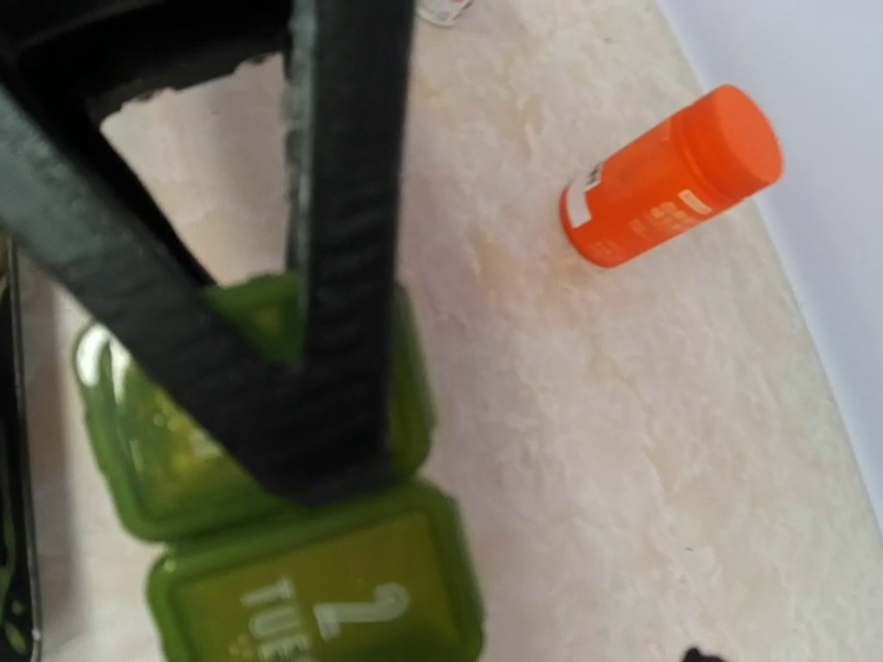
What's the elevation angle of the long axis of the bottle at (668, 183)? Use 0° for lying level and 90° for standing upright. 87 degrees.
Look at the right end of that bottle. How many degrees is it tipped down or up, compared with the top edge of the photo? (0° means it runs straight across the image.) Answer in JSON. {"direction": "up", "degrees": 32}
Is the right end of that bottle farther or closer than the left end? Closer.
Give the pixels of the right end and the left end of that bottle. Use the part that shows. (767, 120) and (572, 244)
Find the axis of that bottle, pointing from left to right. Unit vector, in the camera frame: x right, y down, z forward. [0.53, -0.33, -0.78]
